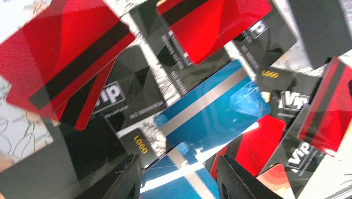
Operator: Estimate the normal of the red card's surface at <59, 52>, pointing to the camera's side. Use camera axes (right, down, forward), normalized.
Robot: (0.18, 0.06, -0.98)
